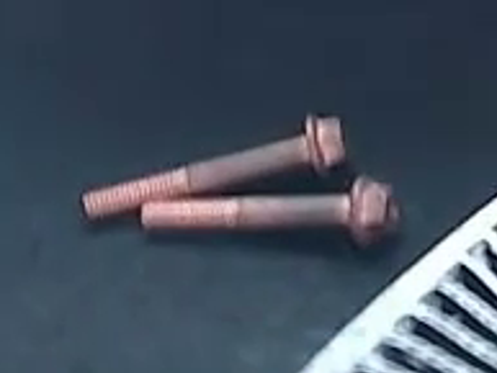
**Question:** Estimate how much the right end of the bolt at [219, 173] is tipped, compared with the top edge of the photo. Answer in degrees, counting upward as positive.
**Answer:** 14

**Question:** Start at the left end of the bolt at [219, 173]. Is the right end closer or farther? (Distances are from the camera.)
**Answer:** Closer

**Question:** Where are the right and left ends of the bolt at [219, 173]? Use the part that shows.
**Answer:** [344, 141] and [83, 208]

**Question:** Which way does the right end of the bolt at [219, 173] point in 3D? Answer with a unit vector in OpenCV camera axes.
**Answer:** (0.92, -0.22, -0.31)

